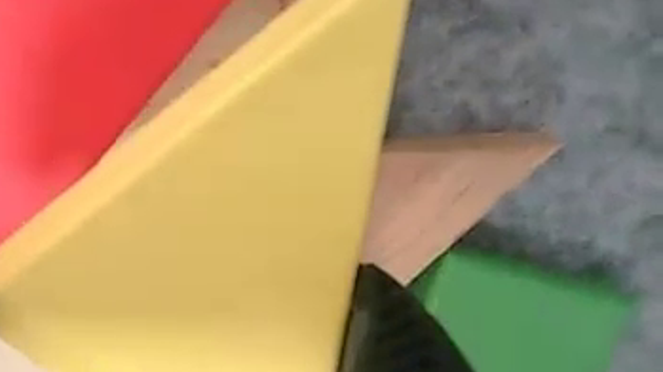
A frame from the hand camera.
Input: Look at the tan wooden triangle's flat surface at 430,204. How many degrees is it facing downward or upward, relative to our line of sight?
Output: Downward by 22 deg.
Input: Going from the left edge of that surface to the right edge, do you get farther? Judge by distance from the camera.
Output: Yep.
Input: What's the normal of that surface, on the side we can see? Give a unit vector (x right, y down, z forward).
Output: [0.17, 0.34, -0.92]
